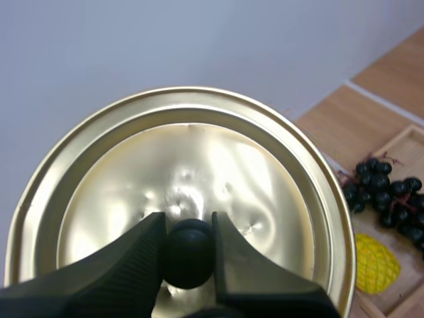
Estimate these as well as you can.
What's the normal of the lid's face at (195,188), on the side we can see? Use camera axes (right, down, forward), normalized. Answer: x=-0.02, y=-0.14, z=-0.99
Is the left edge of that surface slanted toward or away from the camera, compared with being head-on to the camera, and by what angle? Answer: 5 degrees away
